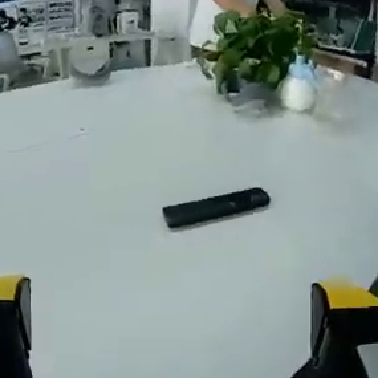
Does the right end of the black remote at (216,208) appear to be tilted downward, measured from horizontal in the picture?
no

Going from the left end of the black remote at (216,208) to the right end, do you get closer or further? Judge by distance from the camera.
further

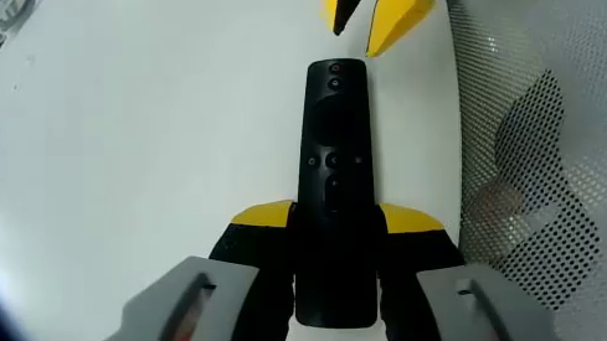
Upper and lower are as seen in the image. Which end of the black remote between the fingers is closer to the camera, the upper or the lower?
lower

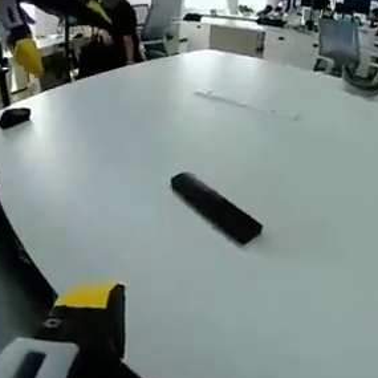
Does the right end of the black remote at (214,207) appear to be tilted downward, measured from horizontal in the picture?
yes

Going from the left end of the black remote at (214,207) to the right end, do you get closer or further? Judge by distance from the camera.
closer

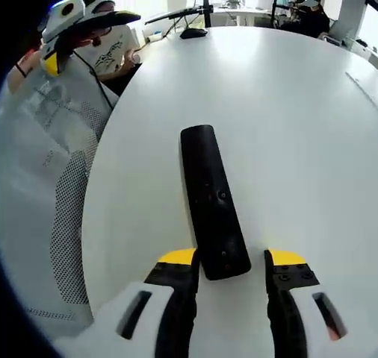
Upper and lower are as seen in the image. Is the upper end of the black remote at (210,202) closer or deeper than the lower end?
deeper

